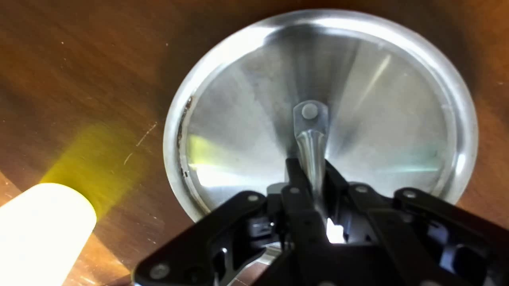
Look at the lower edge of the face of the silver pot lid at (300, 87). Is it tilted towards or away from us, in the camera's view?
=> away
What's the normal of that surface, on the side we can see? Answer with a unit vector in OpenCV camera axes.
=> (-0.07, 0.41, -0.91)
